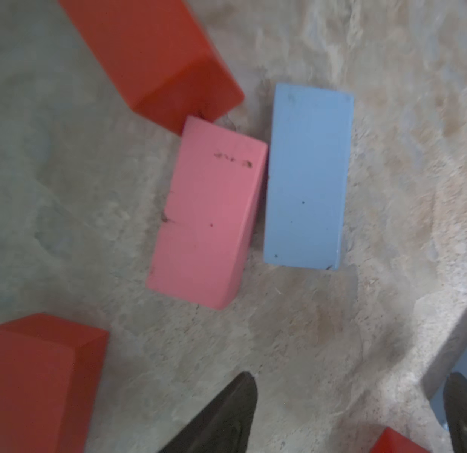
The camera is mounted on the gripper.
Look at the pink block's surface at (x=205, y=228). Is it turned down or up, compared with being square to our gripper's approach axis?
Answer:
Up
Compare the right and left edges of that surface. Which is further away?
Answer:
The left edge
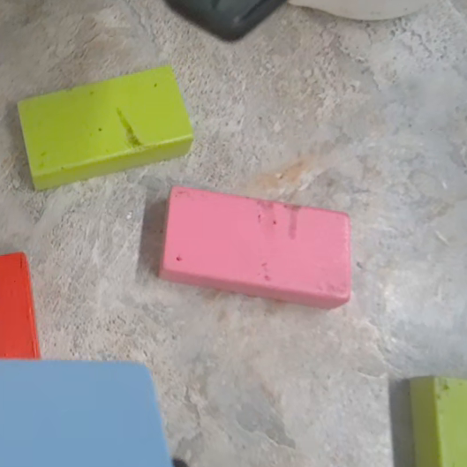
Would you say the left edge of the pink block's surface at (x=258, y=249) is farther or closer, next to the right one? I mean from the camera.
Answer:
Closer
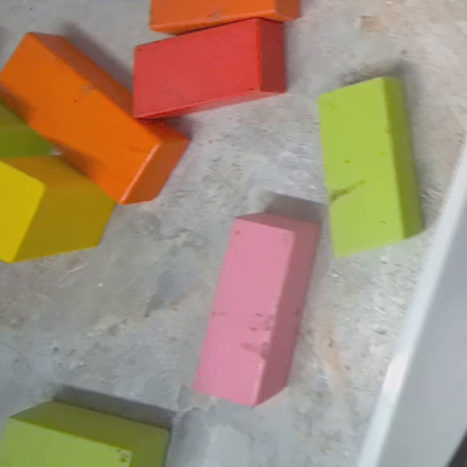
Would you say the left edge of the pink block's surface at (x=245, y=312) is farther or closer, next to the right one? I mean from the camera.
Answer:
Farther
